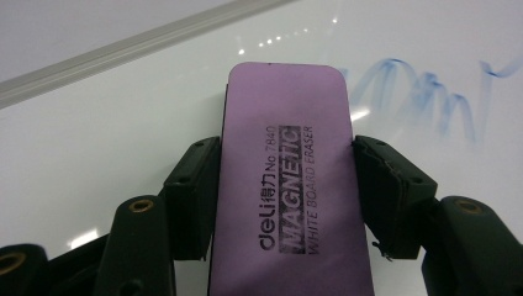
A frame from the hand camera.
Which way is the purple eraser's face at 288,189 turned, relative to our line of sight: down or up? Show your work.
Normal (right, down, forward): [0.03, -0.44, -0.90]
Result: Up

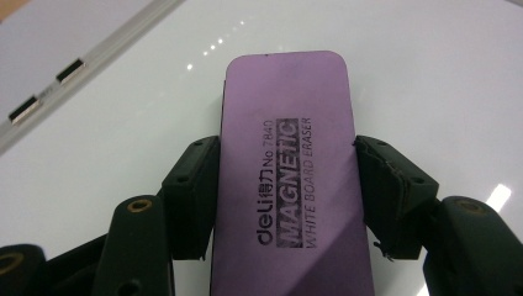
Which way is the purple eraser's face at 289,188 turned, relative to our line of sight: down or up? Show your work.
Normal (right, down, forward): [-0.07, -0.36, -0.93]
Result: Up

